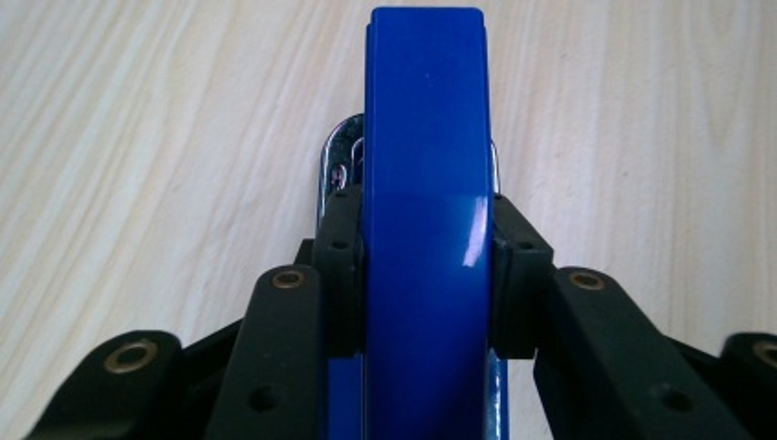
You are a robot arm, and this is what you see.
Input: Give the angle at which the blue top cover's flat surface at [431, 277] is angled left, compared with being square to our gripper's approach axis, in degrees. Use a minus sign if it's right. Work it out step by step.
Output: Normal (right, down, forward): [-0.01, -0.02, -1.00]
Fingers: [0.00, -0.30, 0.95]
Result: 1
